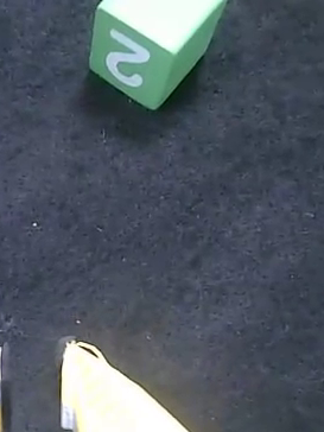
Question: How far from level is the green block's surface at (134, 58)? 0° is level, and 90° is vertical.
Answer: 87°

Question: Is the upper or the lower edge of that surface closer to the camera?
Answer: upper

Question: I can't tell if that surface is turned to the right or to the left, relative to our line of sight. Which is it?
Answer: left

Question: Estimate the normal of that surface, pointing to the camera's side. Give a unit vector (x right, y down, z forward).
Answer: [-0.52, 0.72, -0.46]

